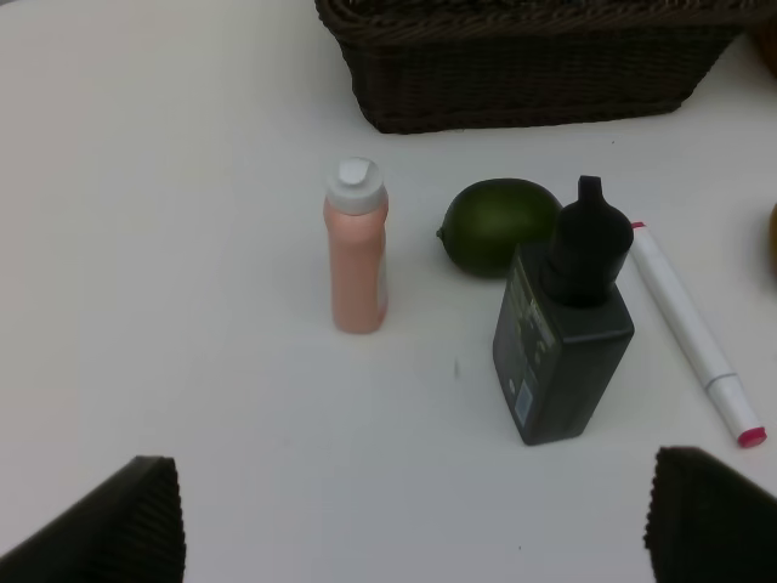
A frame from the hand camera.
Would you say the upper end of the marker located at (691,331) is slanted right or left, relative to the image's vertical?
left
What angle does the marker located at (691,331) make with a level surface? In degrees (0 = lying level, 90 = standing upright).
0 deg
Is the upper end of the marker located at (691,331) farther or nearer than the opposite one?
farther
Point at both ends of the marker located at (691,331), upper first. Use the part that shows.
(629,226) and (757,444)
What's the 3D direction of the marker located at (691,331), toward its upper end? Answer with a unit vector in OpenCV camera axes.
x=-0.23, y=-0.78, z=0.59
